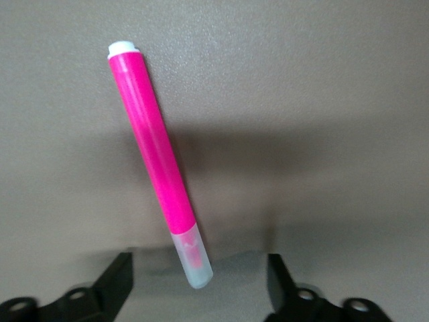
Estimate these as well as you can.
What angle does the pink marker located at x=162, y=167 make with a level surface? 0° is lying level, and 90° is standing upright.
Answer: 2 deg
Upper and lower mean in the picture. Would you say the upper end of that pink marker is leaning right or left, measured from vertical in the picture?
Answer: left
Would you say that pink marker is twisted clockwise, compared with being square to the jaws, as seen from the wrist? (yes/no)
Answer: no
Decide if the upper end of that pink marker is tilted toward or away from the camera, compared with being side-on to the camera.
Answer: toward
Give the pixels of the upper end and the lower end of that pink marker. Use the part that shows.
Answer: x=119, y=41 and x=203, y=286
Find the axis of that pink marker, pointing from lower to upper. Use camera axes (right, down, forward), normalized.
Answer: (-0.26, -0.93, -0.25)
